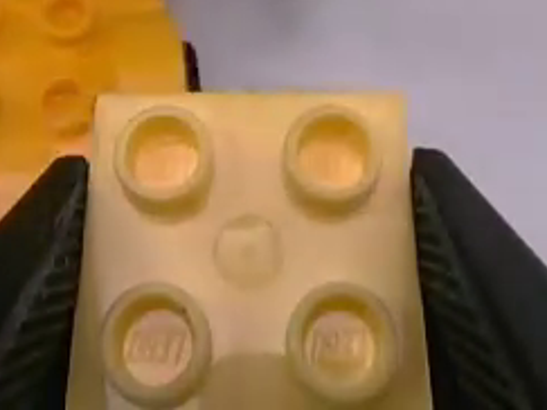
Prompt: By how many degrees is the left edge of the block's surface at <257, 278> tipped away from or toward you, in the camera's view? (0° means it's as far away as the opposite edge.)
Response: toward me by 1 degree

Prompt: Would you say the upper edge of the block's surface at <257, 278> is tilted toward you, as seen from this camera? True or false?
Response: false

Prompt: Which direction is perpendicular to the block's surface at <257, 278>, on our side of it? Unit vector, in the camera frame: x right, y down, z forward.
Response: (0.03, -0.23, -0.97)

